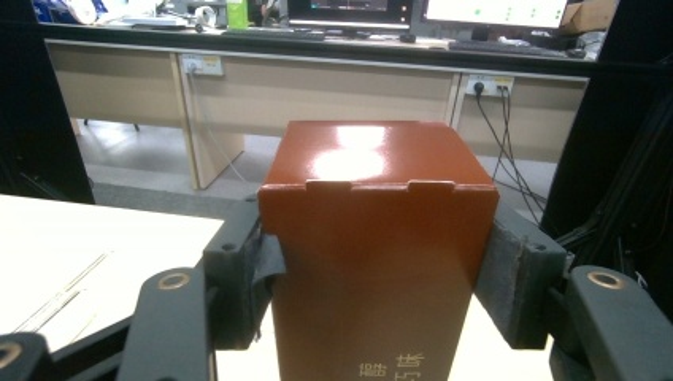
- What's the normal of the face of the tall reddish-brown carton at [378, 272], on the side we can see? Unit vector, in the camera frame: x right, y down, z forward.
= [0.05, 0.38, -0.92]
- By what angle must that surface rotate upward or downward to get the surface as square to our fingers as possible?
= turn it up by 6°
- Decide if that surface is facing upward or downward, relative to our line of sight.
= down
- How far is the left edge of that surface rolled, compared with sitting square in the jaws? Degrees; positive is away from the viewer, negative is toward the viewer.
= -3
